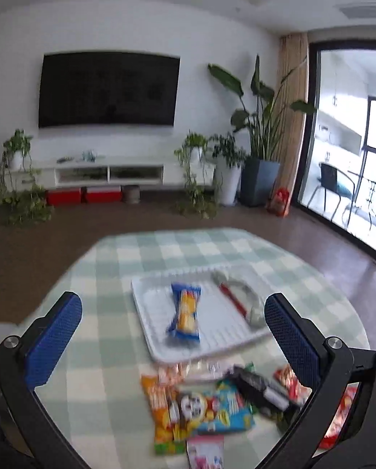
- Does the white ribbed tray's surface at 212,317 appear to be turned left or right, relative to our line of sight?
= Right.
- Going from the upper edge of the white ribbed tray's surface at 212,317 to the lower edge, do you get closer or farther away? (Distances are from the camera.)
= Closer.
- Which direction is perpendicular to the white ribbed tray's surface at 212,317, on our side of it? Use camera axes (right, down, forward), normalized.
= (0.16, -0.88, -0.45)
